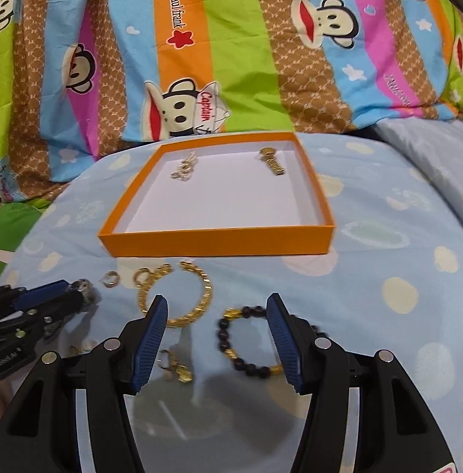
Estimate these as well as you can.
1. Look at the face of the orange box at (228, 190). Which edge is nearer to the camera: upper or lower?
lower
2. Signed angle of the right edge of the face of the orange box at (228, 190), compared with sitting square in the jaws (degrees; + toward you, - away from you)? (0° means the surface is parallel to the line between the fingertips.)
10
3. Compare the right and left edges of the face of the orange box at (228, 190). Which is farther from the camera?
left
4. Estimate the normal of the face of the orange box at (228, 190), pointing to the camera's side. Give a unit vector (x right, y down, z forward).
x=-0.13, y=-0.68, z=-0.72
